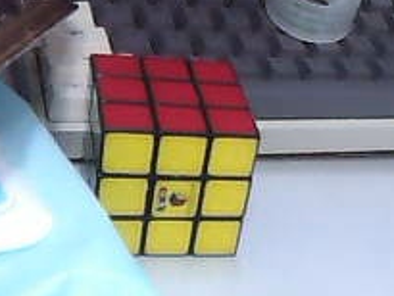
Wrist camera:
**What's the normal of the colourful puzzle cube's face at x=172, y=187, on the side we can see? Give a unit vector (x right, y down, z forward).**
x=0.08, y=0.62, z=-0.78

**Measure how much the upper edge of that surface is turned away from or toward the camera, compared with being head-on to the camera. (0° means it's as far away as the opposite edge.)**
Toward the camera by 41°.

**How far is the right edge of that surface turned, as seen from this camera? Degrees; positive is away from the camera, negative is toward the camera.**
5

